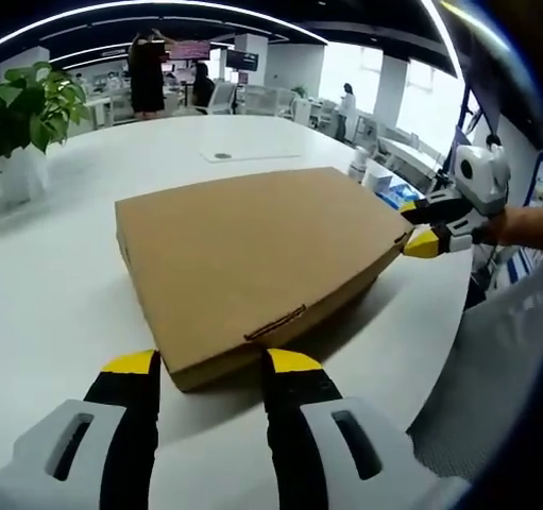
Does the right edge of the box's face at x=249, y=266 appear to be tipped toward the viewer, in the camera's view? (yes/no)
no
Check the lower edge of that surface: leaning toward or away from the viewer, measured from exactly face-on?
toward the viewer
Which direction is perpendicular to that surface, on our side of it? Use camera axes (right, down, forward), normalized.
(0.21, -0.71, -0.68)
